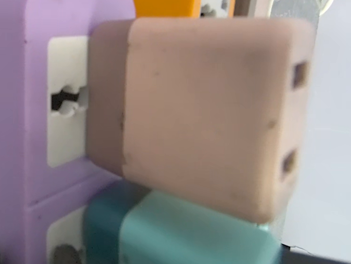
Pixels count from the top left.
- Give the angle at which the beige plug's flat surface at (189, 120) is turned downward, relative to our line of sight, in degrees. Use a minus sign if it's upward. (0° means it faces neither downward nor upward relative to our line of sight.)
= 10
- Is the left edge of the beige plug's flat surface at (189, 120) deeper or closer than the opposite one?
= deeper
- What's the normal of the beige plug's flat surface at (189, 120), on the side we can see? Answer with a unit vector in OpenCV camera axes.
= [-0.31, 0.19, -0.93]
